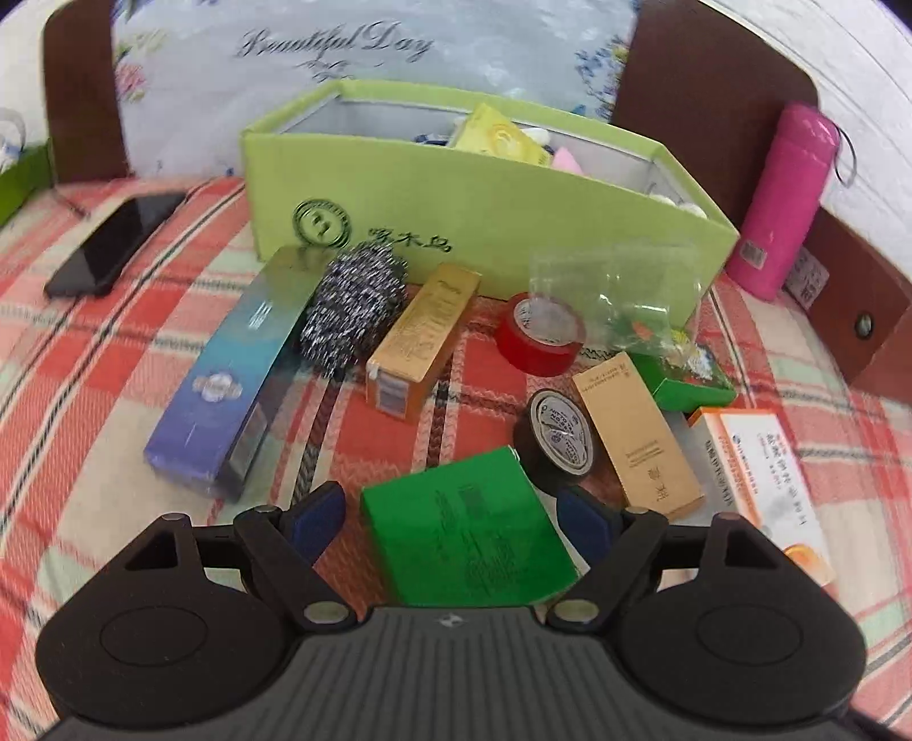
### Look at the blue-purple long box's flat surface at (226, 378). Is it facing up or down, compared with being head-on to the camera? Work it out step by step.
Normal (right, down, forward): x=0.12, y=-0.66, z=-0.74
Result: Up

